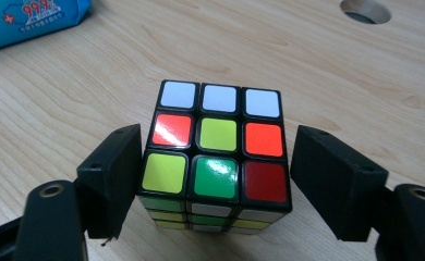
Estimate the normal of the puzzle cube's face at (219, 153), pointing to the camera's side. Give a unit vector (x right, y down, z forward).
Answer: (0.02, -0.55, -0.83)
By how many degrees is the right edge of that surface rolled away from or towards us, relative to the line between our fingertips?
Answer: towards us by 3°
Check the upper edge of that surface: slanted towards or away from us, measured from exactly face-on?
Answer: away from us
